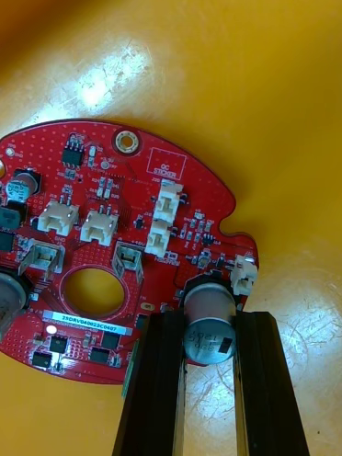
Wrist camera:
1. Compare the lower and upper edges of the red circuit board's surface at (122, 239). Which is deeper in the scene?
the lower edge
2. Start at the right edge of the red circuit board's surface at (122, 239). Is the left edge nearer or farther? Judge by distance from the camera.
farther
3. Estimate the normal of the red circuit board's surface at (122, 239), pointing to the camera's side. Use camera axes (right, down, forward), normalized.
(-0.09, 0.48, -0.87)
